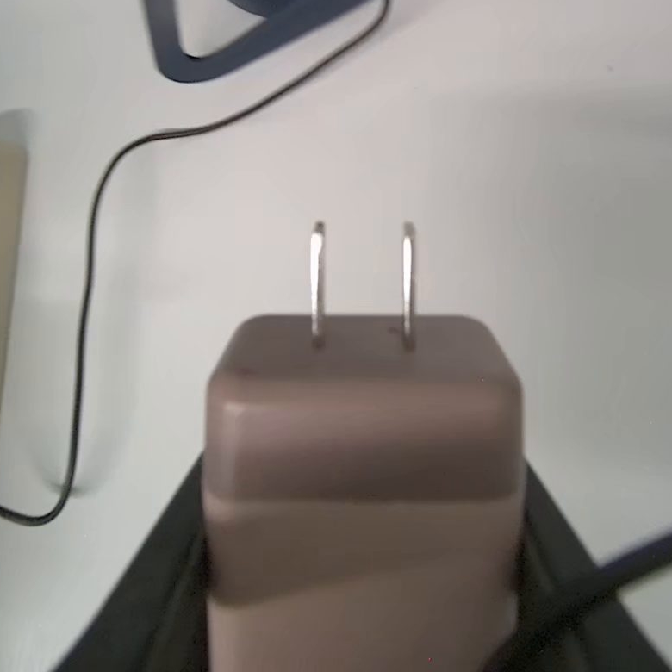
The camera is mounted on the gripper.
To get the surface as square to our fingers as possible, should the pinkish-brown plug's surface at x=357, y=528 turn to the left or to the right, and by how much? 0°
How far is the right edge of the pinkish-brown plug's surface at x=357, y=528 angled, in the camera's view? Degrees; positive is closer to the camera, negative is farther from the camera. 0
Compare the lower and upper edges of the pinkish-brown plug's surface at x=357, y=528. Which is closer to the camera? The upper edge
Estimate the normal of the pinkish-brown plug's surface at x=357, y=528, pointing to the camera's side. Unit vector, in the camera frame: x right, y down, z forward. x=-0.04, y=0.38, z=-0.92
